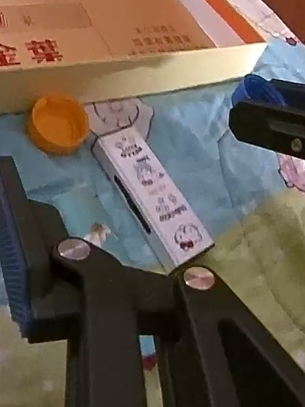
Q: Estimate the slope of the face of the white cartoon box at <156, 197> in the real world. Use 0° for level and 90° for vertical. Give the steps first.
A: Normal (right, down, forward): x=0.38, y=-0.50, z=-0.78
Up: x=0.43, y=-0.50, z=-0.75
Result: 3 deg.
